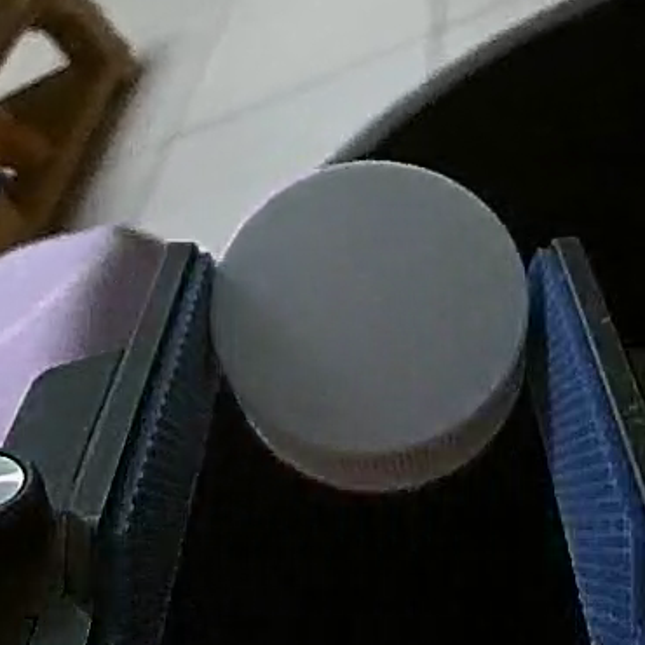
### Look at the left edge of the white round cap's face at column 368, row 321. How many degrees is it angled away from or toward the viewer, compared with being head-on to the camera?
4° away from the viewer

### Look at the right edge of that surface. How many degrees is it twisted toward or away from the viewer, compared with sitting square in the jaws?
5° toward the viewer

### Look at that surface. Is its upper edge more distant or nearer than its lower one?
More distant

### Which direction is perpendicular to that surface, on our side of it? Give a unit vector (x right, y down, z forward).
[-0.11, -0.28, -0.95]

